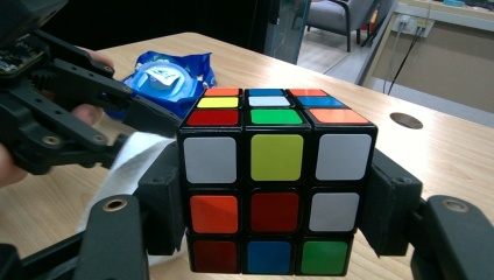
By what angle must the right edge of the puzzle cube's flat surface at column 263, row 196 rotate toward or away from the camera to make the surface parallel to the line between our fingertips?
turn it toward the camera by 1 deg

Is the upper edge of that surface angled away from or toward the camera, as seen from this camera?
toward

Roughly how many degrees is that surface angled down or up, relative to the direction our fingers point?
down by 3 deg

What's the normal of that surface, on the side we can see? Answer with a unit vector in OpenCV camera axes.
(0.02, 0.36, -0.93)

